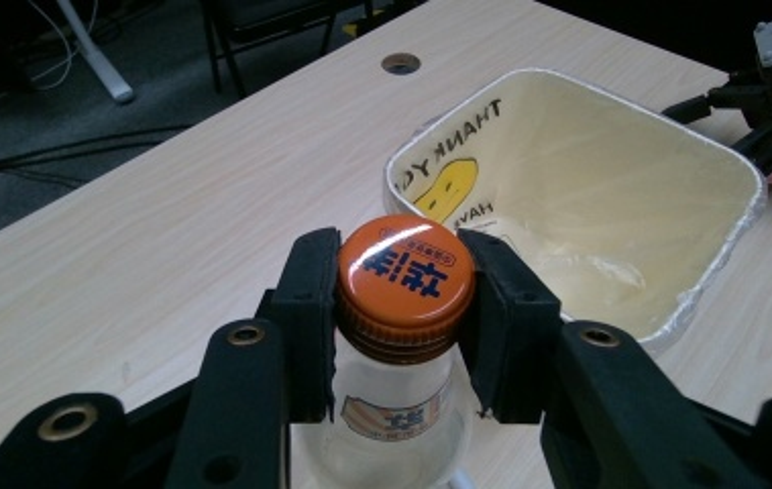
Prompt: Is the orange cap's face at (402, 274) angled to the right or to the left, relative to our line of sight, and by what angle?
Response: 5° right

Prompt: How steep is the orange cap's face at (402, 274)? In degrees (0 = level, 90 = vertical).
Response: 8°

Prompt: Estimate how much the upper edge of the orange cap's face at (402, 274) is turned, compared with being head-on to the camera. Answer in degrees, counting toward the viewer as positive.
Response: -40

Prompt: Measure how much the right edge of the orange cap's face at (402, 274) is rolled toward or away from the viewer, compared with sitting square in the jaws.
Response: 0°

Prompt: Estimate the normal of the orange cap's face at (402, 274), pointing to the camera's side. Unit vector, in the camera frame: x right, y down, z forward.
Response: x=0.04, y=-0.69, z=-0.73

